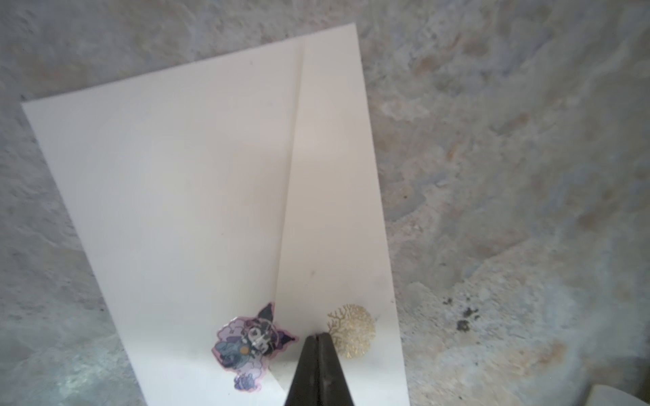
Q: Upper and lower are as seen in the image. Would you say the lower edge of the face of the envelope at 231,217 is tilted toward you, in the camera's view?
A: nope
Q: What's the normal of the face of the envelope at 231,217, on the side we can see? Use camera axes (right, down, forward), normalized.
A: x=0.08, y=0.13, z=-0.99
